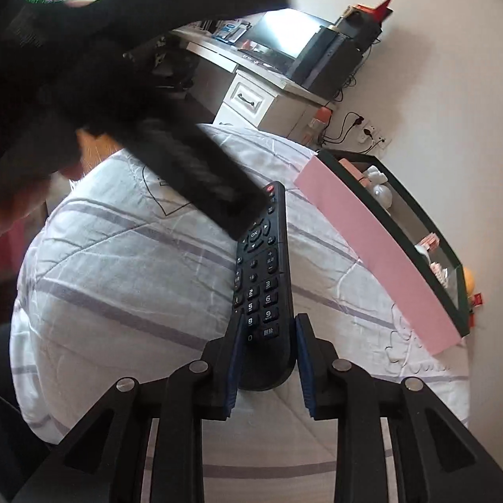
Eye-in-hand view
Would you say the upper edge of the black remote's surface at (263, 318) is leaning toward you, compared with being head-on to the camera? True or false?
False
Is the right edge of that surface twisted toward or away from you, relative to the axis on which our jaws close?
Toward
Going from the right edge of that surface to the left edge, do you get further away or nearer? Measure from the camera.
Further away
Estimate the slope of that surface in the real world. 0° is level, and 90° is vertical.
69 deg
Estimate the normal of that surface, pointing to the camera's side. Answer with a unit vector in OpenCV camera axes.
(-0.67, -0.51, -0.53)
